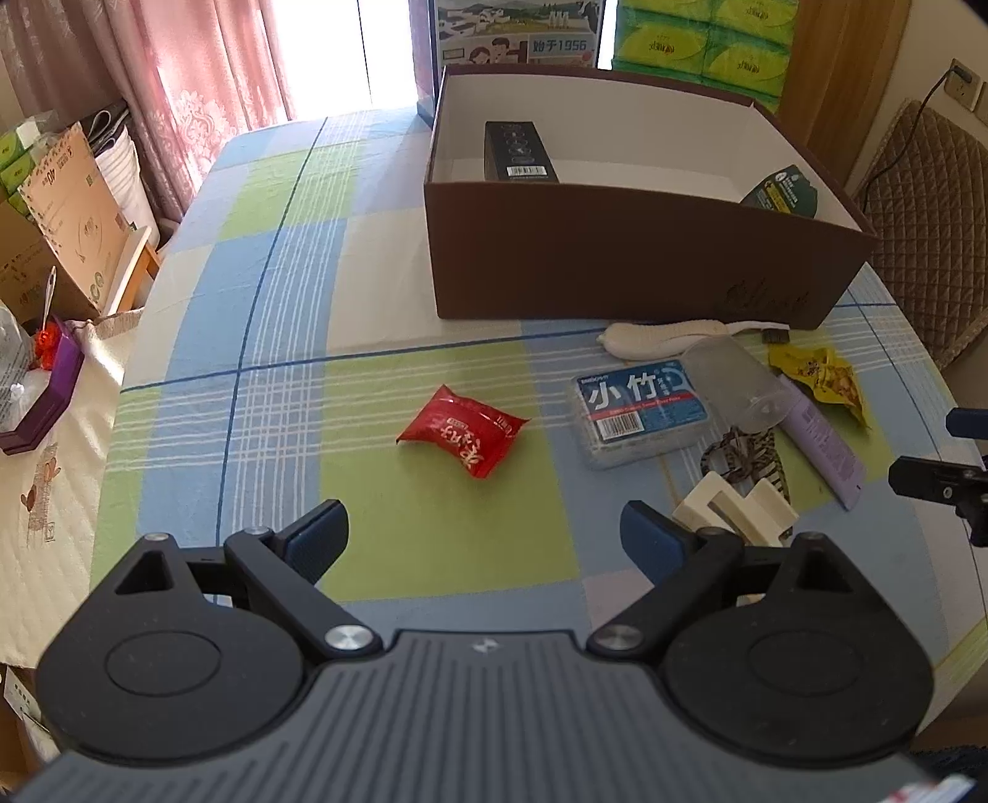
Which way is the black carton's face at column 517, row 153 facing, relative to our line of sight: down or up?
up
